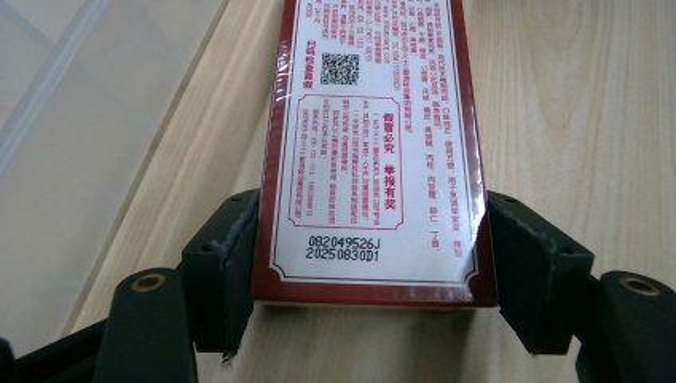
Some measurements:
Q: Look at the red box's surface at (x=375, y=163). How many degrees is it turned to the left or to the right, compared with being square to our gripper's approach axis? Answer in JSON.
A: {"direction": "left", "degrees": 1}
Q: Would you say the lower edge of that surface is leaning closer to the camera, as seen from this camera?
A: Yes.
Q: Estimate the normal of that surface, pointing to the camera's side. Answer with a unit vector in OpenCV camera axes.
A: (-0.01, -0.33, -0.94)
